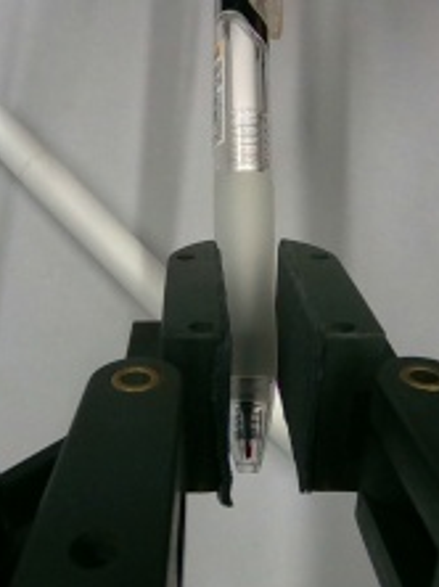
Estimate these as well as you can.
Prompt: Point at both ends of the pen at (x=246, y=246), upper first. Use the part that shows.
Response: (x=231, y=0) and (x=260, y=471)

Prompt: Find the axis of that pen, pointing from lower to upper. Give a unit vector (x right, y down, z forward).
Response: (-0.06, -0.99, 0.16)

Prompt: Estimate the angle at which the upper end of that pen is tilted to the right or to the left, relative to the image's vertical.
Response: 4° left.

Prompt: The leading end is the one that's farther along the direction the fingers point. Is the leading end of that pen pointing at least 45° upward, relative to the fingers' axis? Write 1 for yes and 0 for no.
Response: 1

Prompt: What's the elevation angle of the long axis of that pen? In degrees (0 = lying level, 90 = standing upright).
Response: 5°.

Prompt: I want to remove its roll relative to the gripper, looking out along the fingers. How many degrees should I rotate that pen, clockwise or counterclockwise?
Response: Turn it 3° CW.

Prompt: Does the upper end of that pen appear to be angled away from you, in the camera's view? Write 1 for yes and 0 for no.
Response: 1

